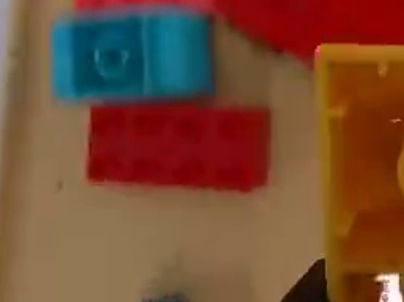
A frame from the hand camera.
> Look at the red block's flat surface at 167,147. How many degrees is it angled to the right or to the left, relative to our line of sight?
to the left by 29°
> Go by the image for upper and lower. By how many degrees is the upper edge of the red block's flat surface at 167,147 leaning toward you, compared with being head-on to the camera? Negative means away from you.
6
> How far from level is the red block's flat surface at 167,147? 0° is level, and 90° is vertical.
0°
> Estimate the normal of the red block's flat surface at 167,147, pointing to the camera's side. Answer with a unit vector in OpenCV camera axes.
[-0.44, 0.10, -0.89]
